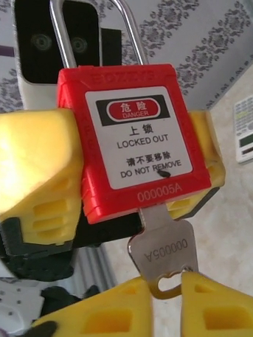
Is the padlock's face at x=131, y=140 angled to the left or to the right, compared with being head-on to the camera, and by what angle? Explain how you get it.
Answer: Normal (right, down, forward): (0.24, -0.25, -0.94)
Result: right by 16 deg
